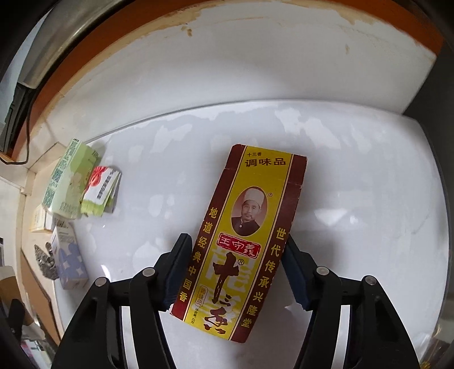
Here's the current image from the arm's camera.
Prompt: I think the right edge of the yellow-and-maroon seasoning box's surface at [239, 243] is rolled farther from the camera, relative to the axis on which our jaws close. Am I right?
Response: No

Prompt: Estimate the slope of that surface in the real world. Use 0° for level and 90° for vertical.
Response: 5 degrees

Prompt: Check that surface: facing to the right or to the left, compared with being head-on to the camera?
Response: Left

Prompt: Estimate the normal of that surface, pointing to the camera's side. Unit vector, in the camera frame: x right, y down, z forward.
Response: x=-0.28, y=-0.35, z=-0.89

